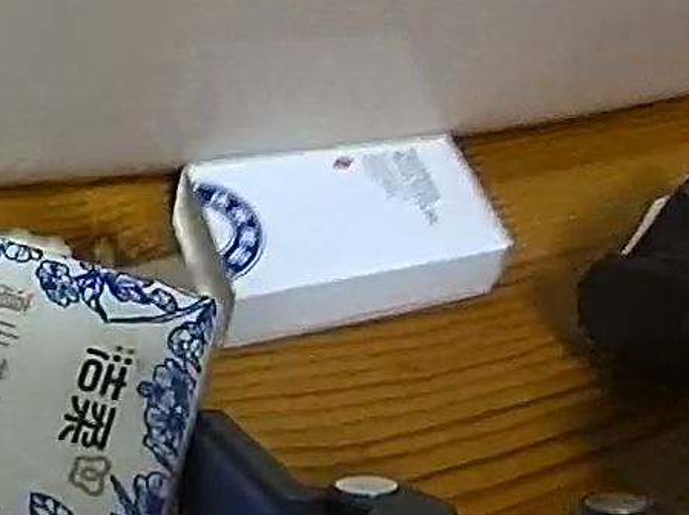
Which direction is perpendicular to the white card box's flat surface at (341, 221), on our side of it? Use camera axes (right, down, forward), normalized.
(0.30, -0.58, -0.76)
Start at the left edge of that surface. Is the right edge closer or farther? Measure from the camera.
Farther
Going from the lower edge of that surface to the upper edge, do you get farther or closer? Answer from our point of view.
Farther
